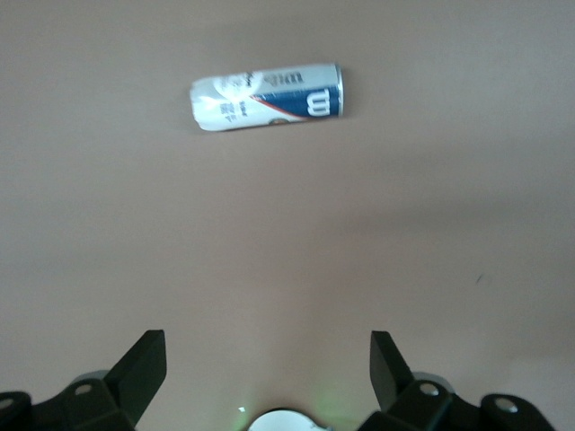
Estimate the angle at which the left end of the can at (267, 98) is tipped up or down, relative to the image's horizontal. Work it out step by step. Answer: Ends: left (192, 107); right (343, 89)
Result: 7 degrees down
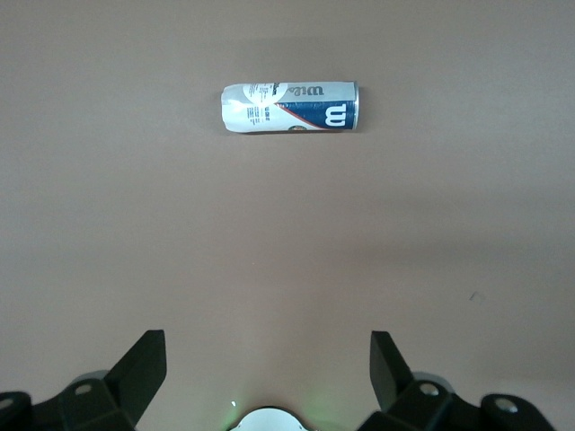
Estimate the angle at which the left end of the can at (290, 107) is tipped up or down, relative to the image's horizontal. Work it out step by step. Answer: Ends: left (221, 107); right (358, 108)
Result: 1 degree up
